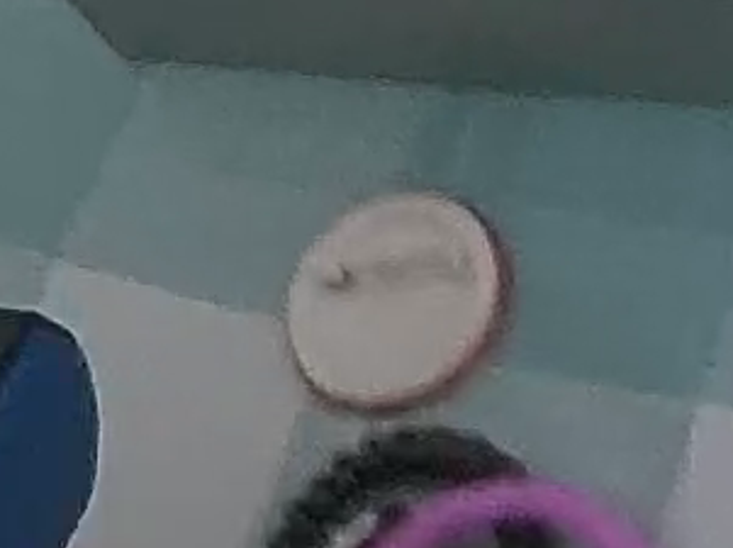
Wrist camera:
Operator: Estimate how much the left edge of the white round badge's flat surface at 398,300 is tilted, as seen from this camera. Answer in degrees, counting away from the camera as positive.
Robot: 30
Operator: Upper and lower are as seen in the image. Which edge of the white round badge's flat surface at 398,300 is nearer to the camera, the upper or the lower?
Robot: Lower
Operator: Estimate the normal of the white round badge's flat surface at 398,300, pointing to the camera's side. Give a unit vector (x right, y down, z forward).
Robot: (-0.48, -0.43, -0.77)
